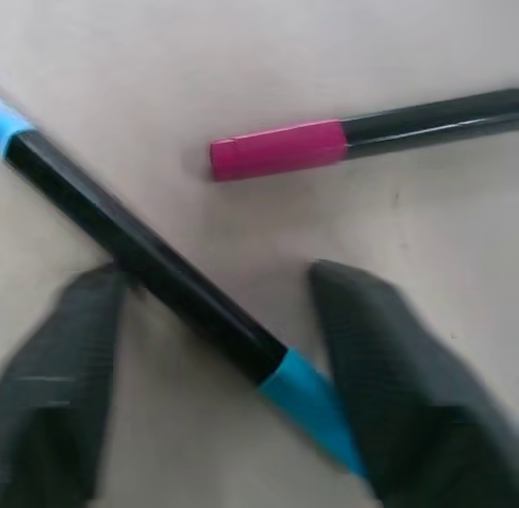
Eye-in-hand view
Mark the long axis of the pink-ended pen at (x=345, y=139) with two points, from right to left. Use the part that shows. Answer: (x=518, y=106) and (x=211, y=164)
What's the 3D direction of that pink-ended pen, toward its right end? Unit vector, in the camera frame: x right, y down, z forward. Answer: [0.96, -0.19, 0.20]
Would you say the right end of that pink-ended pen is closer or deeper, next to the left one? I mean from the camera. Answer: deeper
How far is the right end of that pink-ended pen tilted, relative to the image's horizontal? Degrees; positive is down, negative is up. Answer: -11
